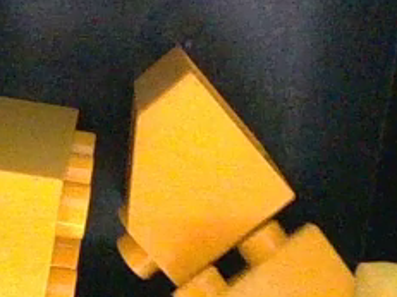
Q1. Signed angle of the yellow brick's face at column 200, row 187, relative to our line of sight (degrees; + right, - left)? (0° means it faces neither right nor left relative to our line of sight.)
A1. 6

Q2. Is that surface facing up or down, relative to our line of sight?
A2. Down

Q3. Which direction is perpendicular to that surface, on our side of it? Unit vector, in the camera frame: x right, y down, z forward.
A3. x=0.10, y=0.26, z=-0.96

